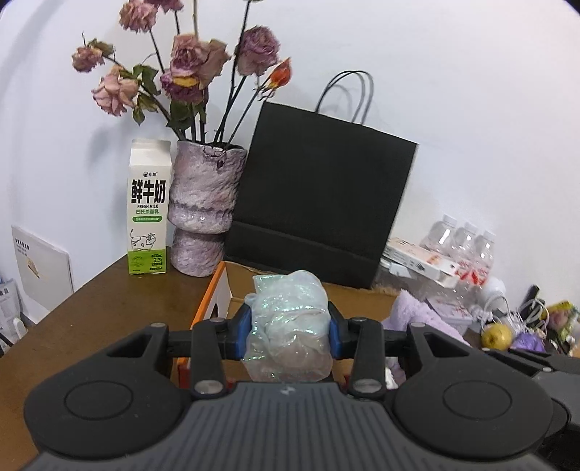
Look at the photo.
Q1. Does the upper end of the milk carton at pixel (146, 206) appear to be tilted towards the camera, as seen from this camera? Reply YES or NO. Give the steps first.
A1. Ends: upper (152, 139); lower (147, 273)
Axis, lower to upper (right, down, forward): (0.18, -0.93, -0.31)
Result: YES

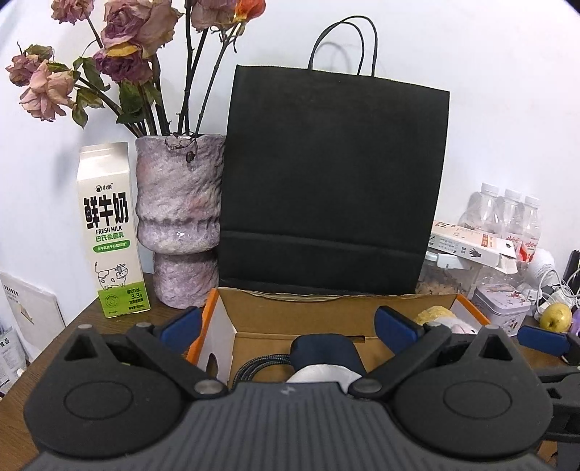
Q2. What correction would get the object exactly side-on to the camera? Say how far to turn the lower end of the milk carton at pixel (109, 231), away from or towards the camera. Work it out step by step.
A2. Ends: lower (130, 316); upper (100, 144)
Axis, upper to lower (right, down, forward): (-0.02, 0.95, 0.32)
Result: turn it towards the camera by 16 degrees

